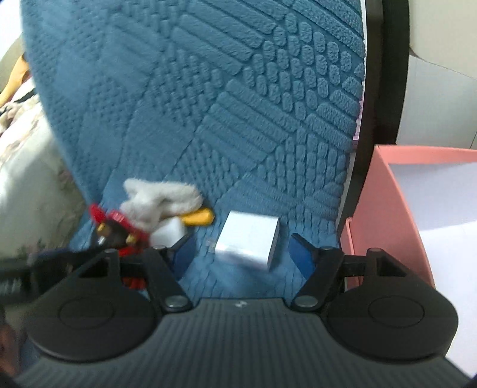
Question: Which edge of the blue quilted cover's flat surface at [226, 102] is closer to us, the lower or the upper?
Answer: The upper edge.

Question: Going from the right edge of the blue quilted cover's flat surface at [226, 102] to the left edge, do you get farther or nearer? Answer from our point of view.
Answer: Farther.

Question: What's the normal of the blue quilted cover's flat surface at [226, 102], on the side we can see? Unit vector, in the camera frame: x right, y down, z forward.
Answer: [-0.24, 0.68, -0.69]

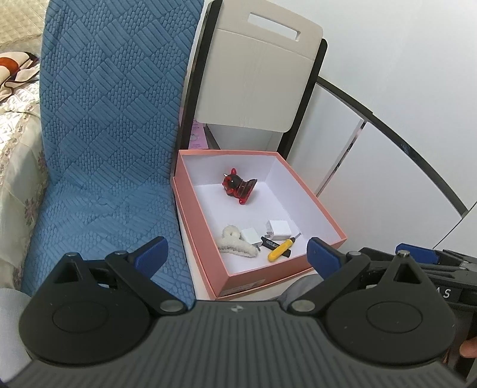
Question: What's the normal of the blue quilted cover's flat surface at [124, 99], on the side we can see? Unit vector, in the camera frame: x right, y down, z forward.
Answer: [0.32, 0.61, -0.73]

